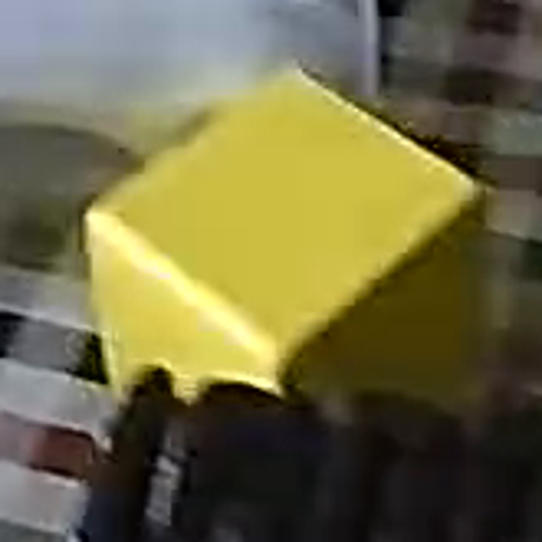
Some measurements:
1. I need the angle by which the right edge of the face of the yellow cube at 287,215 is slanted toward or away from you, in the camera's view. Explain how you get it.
Normal (right, down, forward): x=-0.05, y=-0.62, z=-0.78
Result: 3° toward
